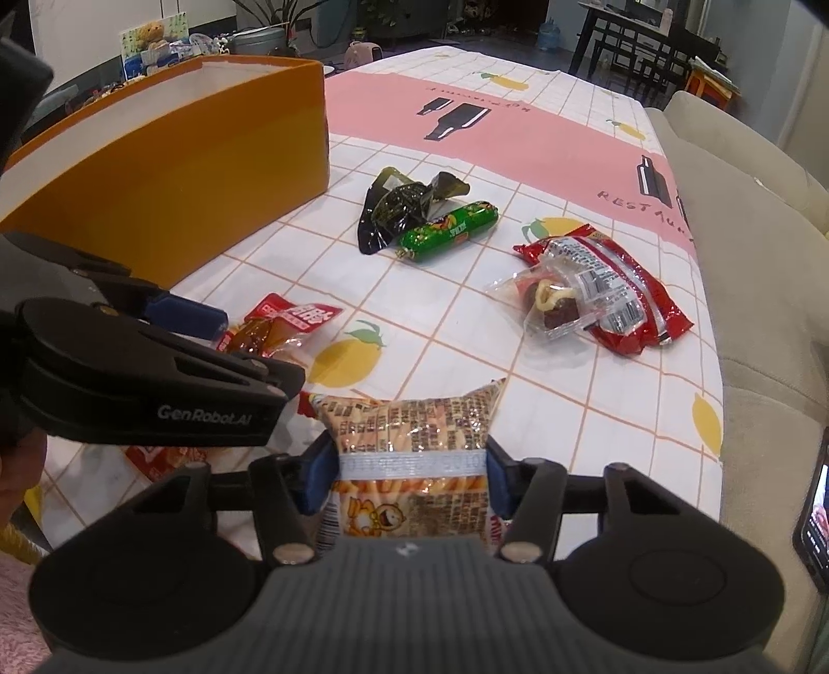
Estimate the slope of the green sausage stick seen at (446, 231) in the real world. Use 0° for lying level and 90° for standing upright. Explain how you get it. Ends: left (396, 254); right (497, 209)
Axis, right to left (right, down, forward): x=-0.80, y=0.47, z=-0.37
Up: x=0.06, y=-0.62, z=-0.78
Result: 3 degrees
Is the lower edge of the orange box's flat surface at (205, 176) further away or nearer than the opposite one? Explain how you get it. Normal (right, down, forward): x=0.78, y=0.52, z=-0.34
Result: further away
